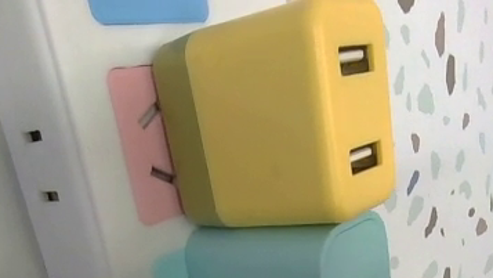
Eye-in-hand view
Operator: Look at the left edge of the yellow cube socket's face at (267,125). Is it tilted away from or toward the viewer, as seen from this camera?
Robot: Away from the viewer.
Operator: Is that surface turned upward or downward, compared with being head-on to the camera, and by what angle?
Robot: Downward by 7°.
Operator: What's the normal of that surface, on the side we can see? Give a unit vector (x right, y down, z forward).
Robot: (-0.54, 0.12, -0.84)
